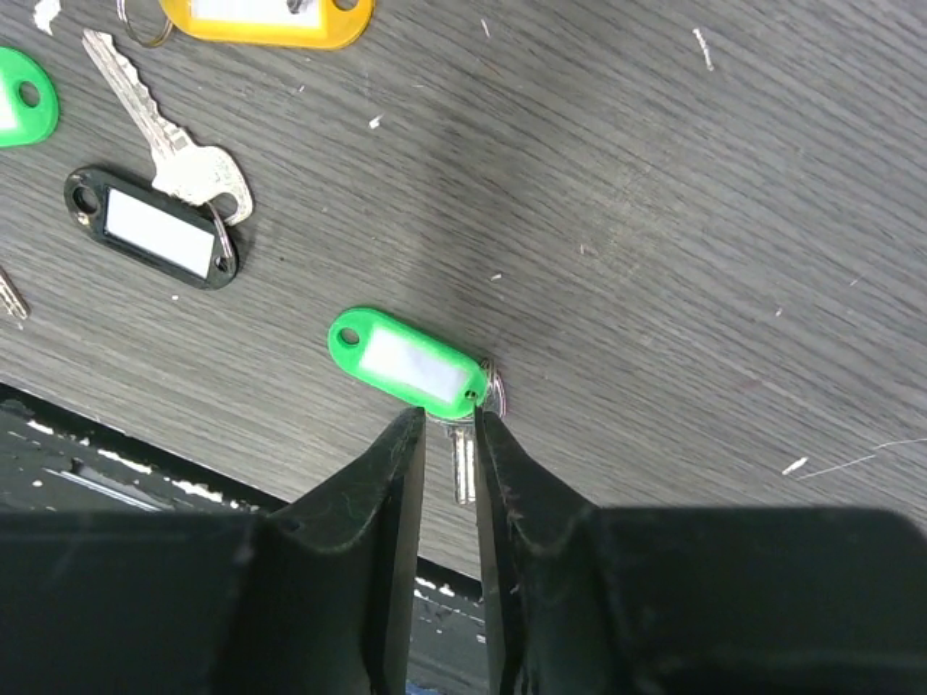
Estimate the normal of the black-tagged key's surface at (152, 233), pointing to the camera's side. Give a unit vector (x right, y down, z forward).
[-0.14, 0.49, -0.86]
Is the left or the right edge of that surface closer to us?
the right edge
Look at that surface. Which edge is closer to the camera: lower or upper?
the upper edge
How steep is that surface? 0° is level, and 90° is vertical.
5°
